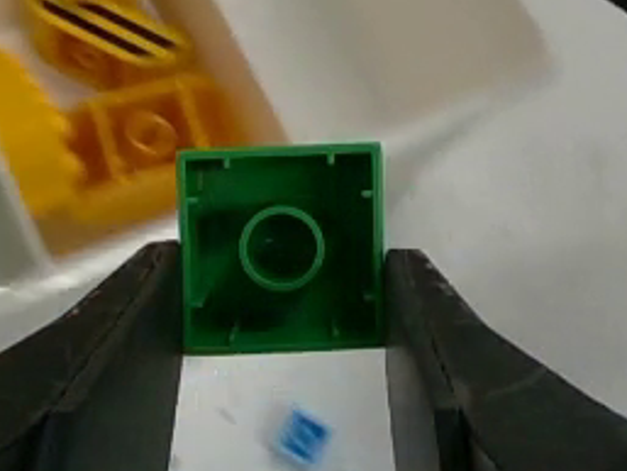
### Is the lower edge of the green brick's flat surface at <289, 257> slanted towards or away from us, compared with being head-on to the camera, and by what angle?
towards us by 2 degrees

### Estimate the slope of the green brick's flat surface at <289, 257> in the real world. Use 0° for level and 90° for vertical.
21 degrees

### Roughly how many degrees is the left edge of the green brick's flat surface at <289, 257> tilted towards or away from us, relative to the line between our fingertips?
towards us by 3 degrees

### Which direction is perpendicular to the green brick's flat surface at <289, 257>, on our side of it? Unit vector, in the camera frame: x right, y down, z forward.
x=0.02, y=-0.06, z=-1.00

